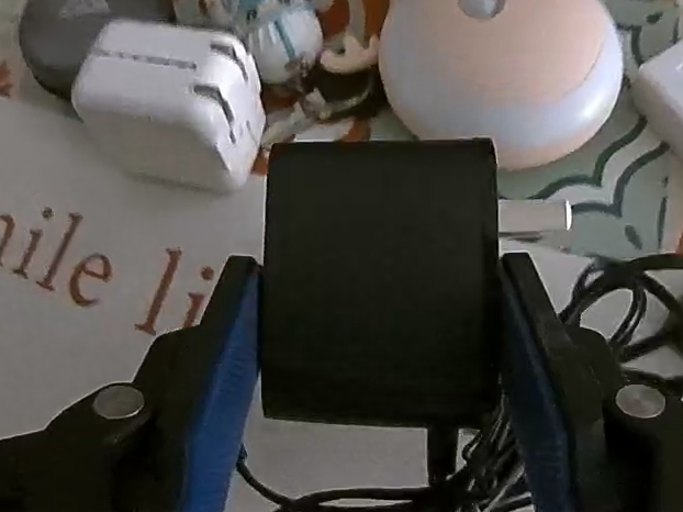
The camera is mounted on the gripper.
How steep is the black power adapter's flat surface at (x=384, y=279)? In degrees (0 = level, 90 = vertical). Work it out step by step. Normal (right, down, forward): x=-0.09, y=-0.23, z=-0.97
Up: x=-0.09, y=-0.33, z=-0.94
Result: 5 degrees
